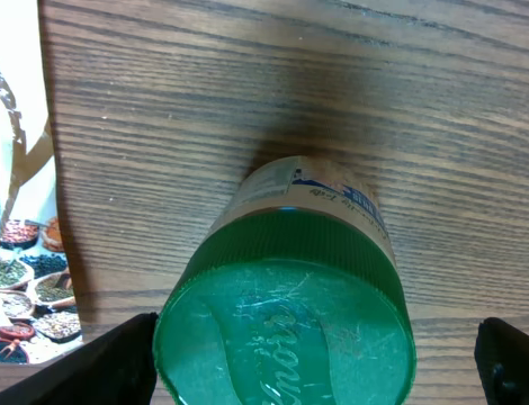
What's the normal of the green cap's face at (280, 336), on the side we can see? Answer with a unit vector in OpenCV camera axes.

[-0.15, 0.29, -0.95]

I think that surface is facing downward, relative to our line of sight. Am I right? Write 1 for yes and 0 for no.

1

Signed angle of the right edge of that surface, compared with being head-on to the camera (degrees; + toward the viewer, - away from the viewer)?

7

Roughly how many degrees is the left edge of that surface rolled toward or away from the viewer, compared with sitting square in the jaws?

0 degrees

